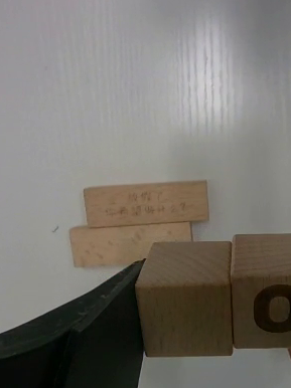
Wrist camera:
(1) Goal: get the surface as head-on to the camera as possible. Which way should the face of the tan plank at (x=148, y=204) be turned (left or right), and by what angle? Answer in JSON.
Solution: {"turn": "right", "degrees": 9}
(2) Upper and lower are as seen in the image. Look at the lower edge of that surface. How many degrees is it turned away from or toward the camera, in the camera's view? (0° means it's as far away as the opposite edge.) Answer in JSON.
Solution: {"direction": "away", "degrees": 5}
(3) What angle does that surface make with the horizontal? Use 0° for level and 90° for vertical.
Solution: 3 deg
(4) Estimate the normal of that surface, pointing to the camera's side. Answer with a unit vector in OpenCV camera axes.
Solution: (-0.17, 0.06, -0.98)
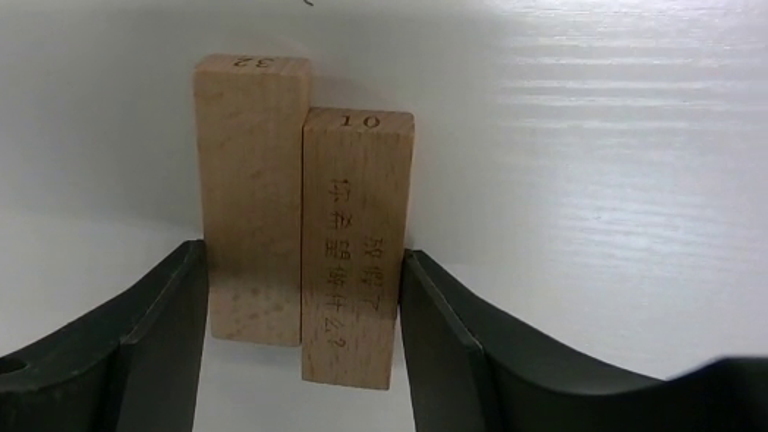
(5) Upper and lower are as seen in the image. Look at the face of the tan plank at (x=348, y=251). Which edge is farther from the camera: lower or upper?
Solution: lower
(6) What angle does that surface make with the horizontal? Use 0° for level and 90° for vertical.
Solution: 1 deg
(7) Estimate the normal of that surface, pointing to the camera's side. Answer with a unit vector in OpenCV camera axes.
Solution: (-0.01, 0.47, -0.88)
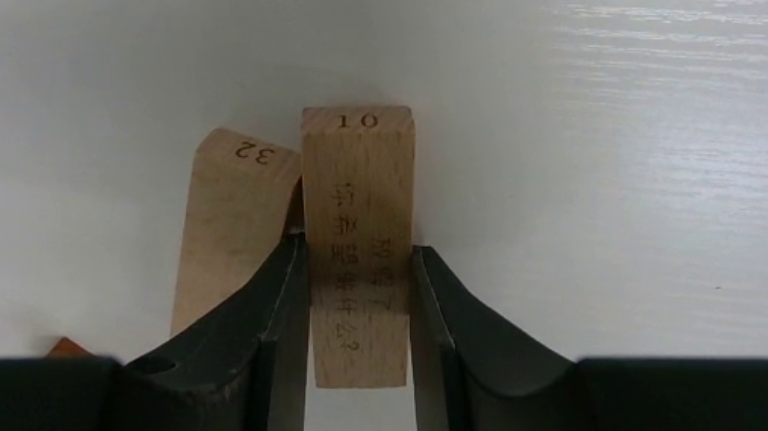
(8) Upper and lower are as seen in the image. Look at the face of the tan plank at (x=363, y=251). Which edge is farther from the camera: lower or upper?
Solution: lower
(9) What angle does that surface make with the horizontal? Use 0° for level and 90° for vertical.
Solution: 10 deg
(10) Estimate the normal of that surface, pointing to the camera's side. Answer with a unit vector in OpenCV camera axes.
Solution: (0.01, 0.50, -0.86)
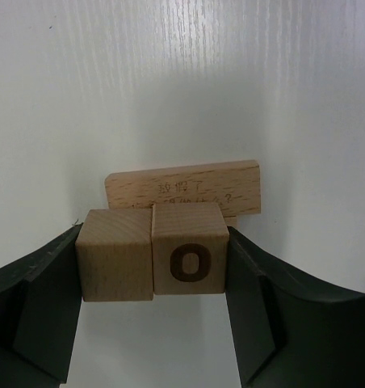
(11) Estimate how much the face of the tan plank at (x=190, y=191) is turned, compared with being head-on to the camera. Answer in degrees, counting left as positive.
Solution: 1
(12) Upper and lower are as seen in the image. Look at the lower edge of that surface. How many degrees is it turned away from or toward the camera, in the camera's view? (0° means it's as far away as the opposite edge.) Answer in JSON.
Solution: {"direction": "away", "degrees": 13}
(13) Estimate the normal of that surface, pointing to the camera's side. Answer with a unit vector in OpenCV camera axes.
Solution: (-0.04, 0.23, -0.97)
